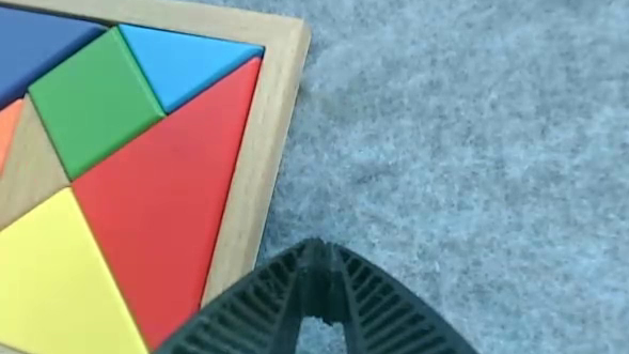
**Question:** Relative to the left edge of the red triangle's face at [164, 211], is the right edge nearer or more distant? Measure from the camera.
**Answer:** nearer

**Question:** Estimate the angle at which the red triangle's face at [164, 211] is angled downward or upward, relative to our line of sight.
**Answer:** upward by 3°

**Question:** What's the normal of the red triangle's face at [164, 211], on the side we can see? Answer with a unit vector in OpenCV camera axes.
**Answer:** (-0.20, -0.11, -0.97)

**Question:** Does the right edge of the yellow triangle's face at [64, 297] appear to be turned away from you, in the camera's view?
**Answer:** no

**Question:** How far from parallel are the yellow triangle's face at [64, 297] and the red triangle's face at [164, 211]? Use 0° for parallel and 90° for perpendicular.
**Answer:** 3°

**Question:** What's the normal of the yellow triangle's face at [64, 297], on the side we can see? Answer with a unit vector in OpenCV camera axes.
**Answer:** (-0.25, -0.10, -0.96)

